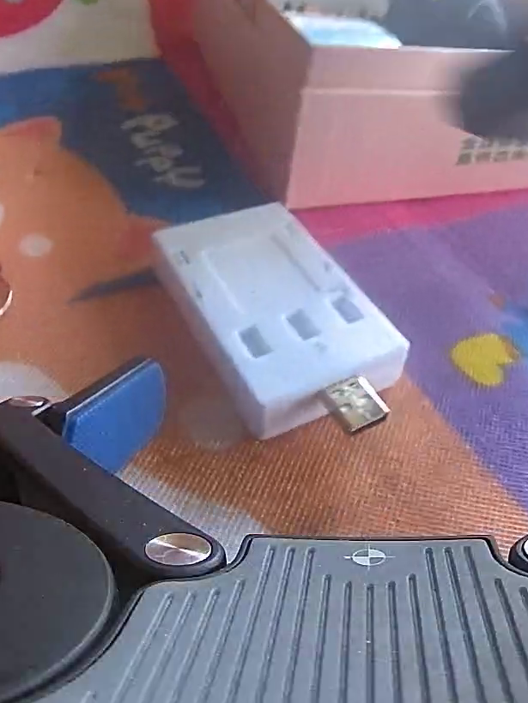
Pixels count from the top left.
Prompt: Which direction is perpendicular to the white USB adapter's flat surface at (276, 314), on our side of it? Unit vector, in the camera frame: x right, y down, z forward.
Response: (0.05, -0.66, -0.75)

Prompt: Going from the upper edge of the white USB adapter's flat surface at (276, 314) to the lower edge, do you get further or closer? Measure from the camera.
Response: Closer.

